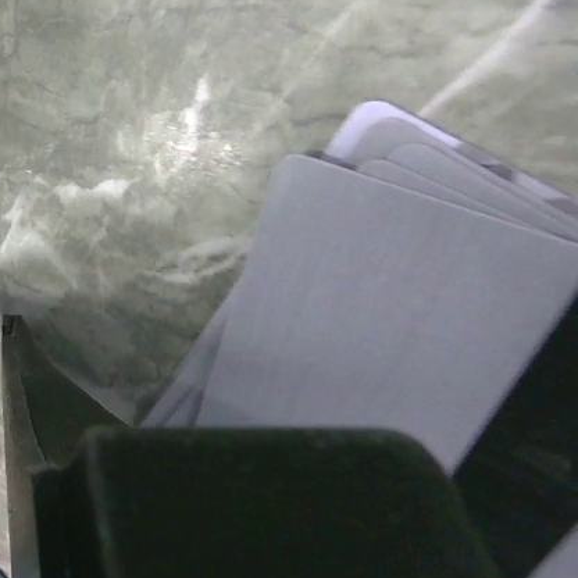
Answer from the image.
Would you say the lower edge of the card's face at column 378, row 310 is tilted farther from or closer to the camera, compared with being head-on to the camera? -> farther
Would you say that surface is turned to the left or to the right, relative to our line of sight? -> left
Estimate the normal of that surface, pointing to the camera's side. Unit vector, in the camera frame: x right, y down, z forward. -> [-0.39, 0.39, -0.83]
